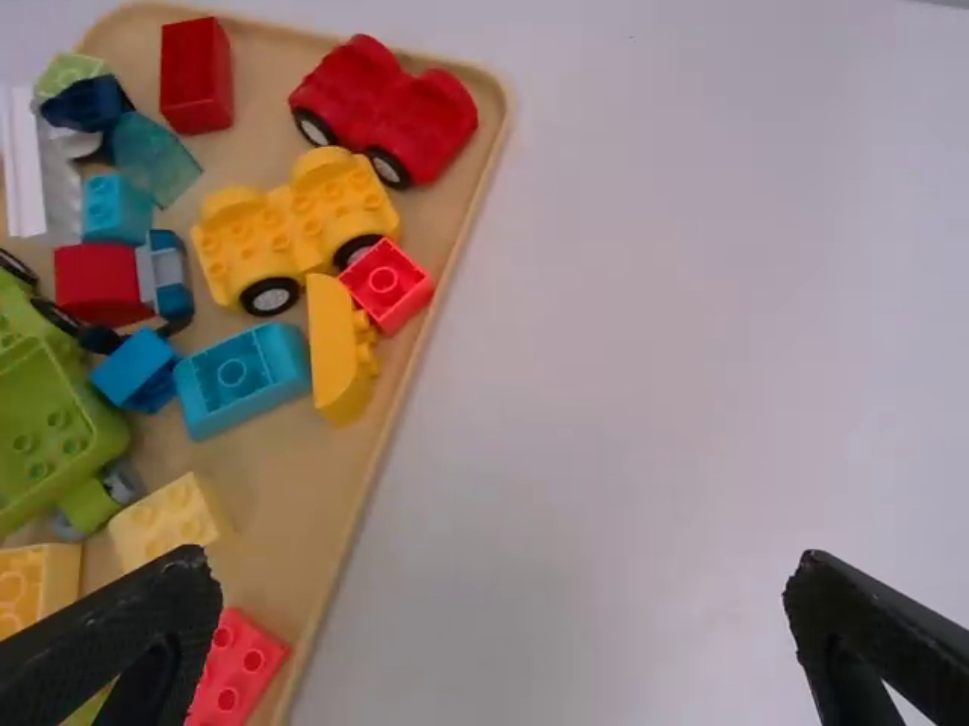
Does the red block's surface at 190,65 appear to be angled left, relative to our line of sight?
yes

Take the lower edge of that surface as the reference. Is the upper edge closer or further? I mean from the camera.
further

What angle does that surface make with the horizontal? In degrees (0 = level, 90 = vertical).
1°

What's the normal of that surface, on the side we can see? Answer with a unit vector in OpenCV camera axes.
x=-0.09, y=-0.34, z=-0.94

